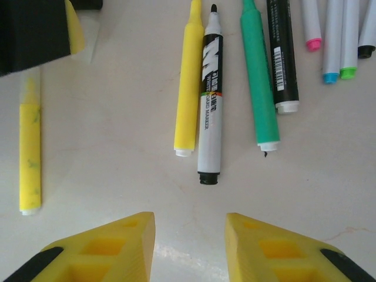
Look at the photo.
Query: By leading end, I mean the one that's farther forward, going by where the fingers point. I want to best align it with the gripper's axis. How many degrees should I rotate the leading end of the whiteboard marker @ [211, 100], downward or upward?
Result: turn it 63° downward
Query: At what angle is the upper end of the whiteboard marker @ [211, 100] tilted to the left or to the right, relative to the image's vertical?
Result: 1° to the right
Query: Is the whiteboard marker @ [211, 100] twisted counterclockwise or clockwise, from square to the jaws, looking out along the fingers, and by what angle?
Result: 1° clockwise
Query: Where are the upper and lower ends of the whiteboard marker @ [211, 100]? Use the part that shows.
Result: [213, 4] and [209, 184]
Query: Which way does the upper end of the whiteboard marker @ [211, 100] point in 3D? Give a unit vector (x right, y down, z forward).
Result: x=0.02, y=-1.00, z=0.00
